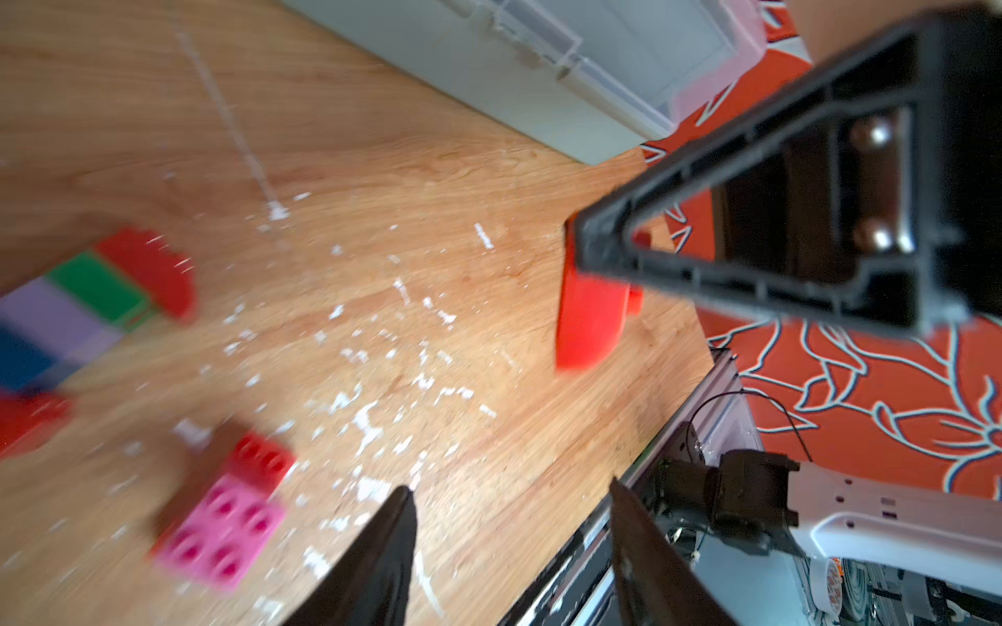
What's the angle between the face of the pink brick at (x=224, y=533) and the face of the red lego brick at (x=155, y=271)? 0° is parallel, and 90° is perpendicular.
3°
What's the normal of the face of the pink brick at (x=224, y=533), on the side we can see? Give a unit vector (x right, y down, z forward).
[0.55, -0.13, -0.82]
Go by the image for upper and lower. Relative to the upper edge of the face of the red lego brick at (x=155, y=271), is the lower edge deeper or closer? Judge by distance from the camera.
closer
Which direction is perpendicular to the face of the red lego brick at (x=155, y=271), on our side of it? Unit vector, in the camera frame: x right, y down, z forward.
[0.55, -0.18, -0.82]
